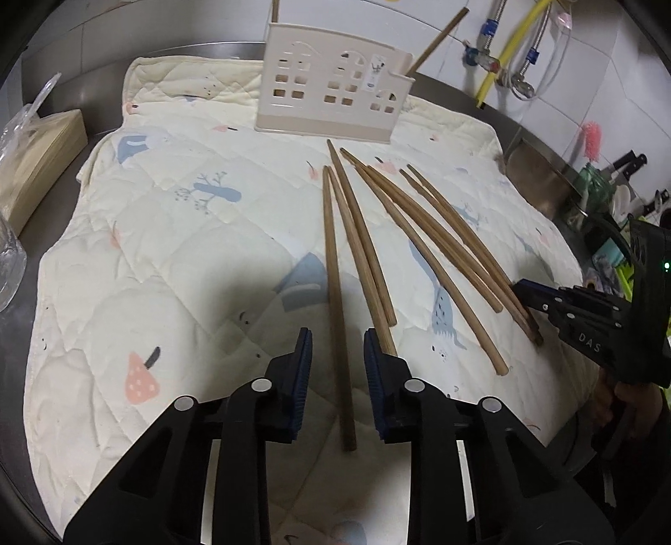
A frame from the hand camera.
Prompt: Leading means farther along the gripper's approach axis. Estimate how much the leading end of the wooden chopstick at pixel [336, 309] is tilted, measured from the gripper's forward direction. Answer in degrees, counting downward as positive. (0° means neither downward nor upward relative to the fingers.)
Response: -37

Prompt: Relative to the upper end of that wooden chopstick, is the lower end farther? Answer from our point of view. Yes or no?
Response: no

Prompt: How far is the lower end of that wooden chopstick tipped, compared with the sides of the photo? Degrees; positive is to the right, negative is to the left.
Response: 5

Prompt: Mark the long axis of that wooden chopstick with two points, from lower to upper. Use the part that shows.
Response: [349, 451] and [324, 166]

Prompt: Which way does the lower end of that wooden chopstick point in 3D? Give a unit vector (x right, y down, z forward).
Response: x=0.07, y=0.80, z=-0.60

